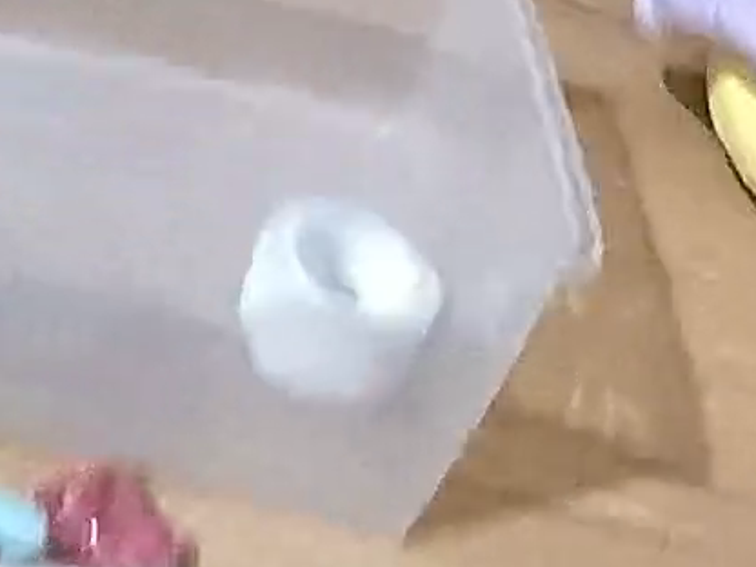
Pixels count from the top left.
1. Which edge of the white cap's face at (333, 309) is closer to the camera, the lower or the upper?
The upper edge.
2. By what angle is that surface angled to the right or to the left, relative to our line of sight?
To the left by 5°.
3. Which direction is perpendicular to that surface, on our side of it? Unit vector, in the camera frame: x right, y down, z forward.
x=-0.03, y=0.68, z=-0.73
